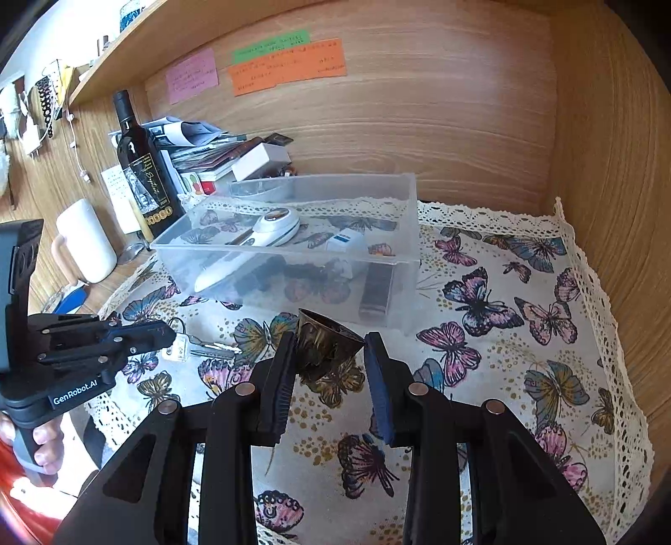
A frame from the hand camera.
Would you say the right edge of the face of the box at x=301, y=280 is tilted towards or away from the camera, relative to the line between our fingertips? towards
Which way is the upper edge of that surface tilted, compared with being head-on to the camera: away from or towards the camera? towards
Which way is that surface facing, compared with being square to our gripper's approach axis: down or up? down
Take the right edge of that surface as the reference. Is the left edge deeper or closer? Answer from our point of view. deeper
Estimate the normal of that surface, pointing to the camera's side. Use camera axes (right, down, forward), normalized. [-0.25, 0.68, -0.69]
